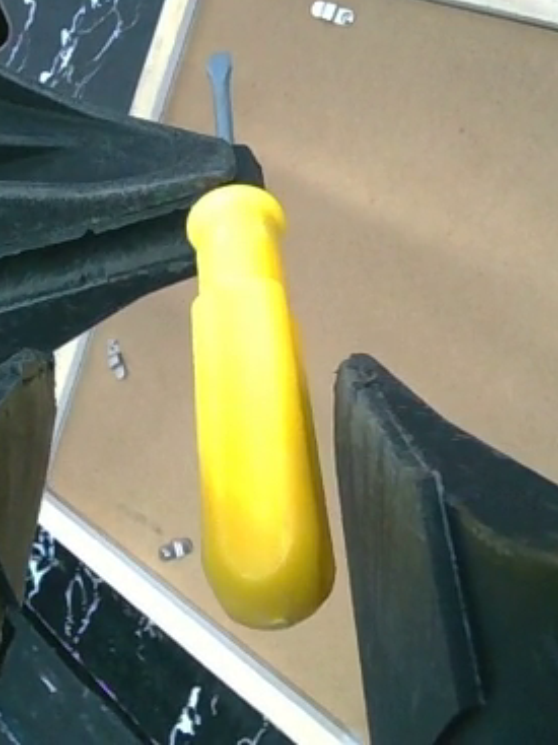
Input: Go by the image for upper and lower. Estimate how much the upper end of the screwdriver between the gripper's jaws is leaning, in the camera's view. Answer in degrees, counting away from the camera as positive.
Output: 37
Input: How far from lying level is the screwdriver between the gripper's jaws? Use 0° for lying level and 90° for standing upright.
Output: 26 deg
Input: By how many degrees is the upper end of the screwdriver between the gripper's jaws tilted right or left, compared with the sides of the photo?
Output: Left by 5 deg
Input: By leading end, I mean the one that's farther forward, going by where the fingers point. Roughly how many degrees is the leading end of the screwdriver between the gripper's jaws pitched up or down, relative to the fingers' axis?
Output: Down by 3 deg
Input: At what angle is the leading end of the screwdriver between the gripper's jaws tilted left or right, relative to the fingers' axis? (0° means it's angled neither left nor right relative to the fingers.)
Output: Left by 3 deg
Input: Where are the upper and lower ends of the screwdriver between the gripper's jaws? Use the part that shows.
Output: (229, 185) and (272, 629)
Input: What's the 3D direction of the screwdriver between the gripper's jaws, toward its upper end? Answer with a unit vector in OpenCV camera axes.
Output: [-0.10, -0.80, 0.59]
